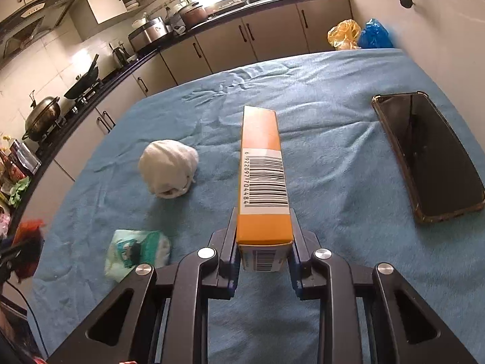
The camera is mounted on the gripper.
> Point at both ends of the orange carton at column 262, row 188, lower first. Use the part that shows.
column 265, row 271 and column 259, row 105
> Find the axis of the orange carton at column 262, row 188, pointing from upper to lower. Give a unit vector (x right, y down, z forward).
x=-0.03, y=0.80, z=-0.60
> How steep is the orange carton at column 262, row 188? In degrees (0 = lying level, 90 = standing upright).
1 degree.
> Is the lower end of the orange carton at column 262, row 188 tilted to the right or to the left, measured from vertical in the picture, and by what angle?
2 degrees to the right.
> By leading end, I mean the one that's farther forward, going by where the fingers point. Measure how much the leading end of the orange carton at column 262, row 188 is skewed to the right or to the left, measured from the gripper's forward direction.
2 degrees to the left.
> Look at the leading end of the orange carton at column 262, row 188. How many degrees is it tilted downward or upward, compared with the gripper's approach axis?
32 degrees upward.
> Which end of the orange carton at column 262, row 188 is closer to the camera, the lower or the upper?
The lower end.
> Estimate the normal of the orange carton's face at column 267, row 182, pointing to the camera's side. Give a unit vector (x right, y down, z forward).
x=0.03, y=-0.62, z=-0.79
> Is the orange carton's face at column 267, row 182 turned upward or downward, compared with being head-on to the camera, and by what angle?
38 degrees upward.
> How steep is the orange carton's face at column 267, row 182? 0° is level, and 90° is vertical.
22 degrees.
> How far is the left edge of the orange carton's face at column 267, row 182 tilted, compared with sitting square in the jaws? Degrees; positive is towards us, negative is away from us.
5
